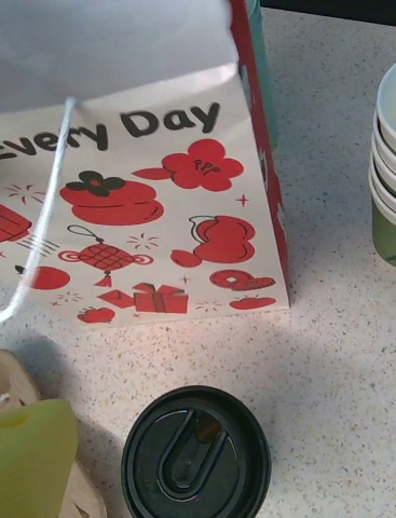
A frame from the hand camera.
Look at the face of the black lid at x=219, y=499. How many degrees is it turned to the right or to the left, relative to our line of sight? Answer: 13 deg to the left
